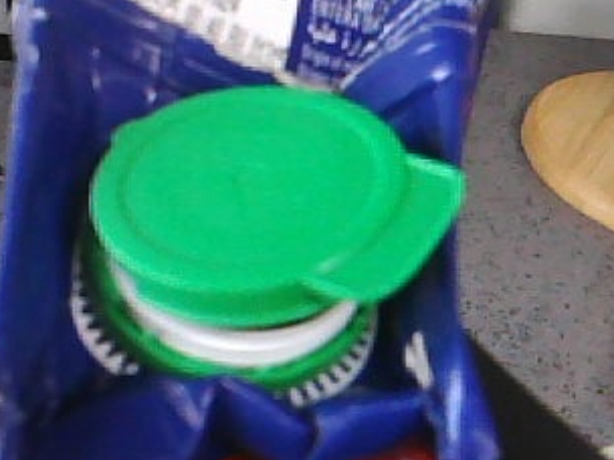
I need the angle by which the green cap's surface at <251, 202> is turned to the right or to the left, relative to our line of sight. 0°
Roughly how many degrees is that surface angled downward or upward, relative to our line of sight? Upward by 41°
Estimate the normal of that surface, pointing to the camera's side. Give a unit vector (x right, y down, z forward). x=0.04, y=-0.64, z=-0.77
